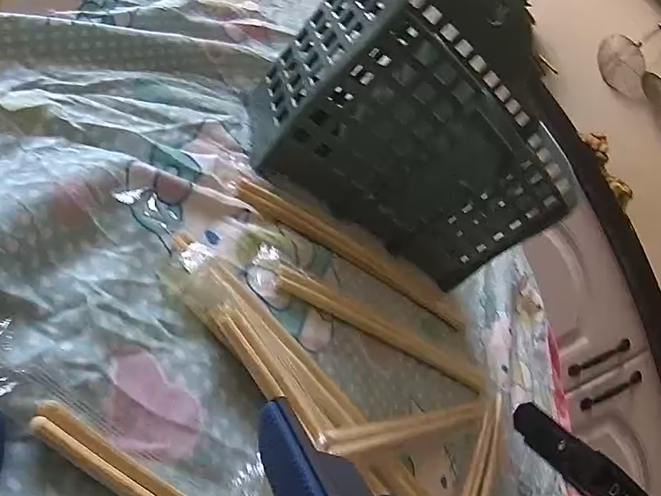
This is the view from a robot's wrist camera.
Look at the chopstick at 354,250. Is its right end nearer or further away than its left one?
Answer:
further away
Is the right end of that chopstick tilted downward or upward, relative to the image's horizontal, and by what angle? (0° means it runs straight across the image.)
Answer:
30 degrees downward
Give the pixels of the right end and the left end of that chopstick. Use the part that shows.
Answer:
466,319 and 236,187
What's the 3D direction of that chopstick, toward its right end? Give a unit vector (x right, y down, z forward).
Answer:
x=0.67, y=0.34, z=0.66
